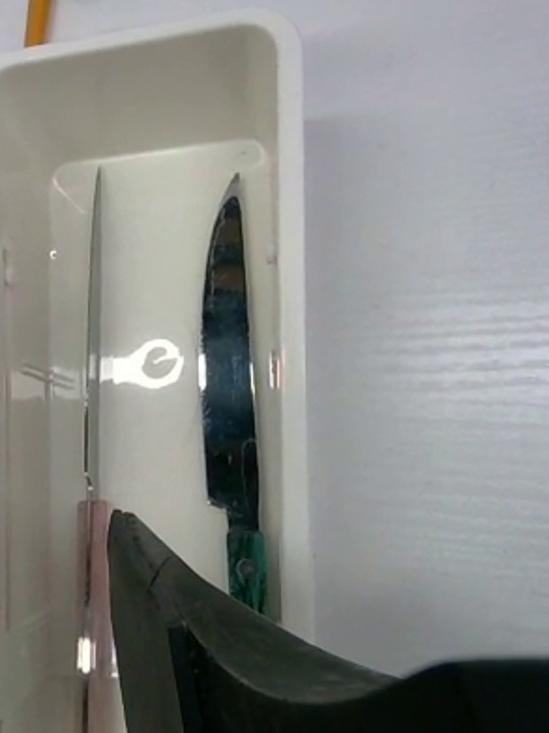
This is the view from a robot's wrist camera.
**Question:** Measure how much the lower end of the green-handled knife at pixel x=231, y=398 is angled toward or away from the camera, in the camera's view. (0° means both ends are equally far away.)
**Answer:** 7° toward the camera.

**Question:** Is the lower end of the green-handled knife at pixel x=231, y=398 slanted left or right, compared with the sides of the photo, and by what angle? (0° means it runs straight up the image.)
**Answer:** 3° right.

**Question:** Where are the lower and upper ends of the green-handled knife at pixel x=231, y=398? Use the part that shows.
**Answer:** x=243, y=612 and x=217, y=179

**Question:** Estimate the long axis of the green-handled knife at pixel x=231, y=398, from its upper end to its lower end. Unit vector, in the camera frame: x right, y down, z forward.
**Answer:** [0.07, 0.99, -0.15]

